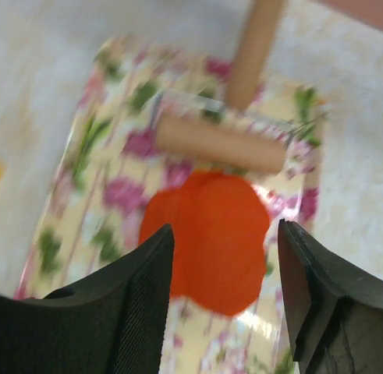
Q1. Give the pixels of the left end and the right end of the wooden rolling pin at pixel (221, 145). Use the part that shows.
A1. (155, 130) and (285, 161)

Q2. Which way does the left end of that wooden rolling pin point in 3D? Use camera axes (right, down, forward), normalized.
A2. [-0.97, -0.20, -0.12]

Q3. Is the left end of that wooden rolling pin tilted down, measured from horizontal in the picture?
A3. No

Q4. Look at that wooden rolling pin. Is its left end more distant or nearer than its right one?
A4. Nearer

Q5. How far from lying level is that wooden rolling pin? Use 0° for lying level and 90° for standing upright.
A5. 6 deg

